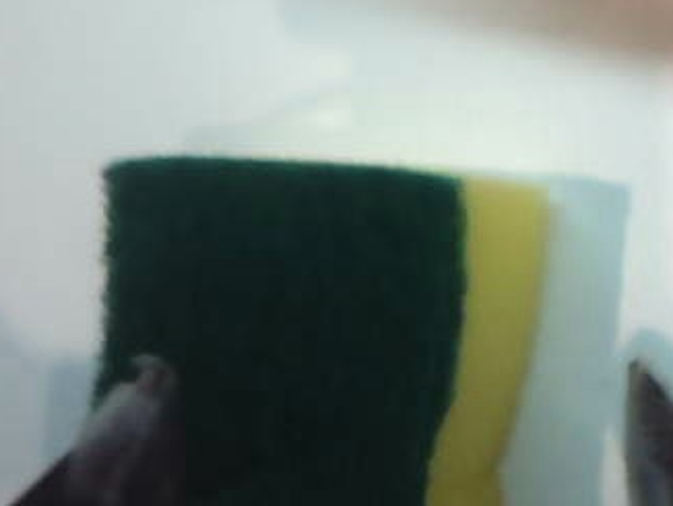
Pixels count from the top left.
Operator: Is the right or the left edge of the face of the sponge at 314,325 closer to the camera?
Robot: the right edge
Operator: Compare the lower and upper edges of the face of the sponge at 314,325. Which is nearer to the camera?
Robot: the upper edge
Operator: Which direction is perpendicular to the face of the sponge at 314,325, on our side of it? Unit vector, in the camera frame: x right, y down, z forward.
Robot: (-0.62, 0.07, -0.78)
